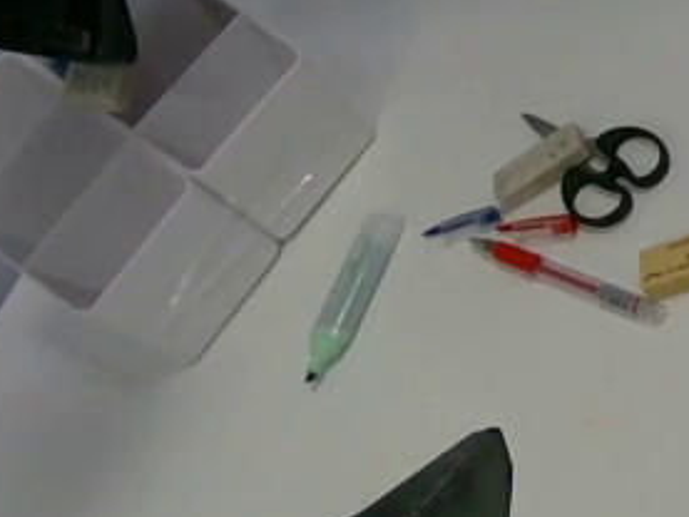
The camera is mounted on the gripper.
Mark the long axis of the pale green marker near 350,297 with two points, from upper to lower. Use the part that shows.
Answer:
390,212 and 309,383
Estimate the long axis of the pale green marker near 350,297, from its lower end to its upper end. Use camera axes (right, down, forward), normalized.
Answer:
(0.40, -0.86, 0.30)
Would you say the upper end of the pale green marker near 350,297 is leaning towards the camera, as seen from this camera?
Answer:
No.
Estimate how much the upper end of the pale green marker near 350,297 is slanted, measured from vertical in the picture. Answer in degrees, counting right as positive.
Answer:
25
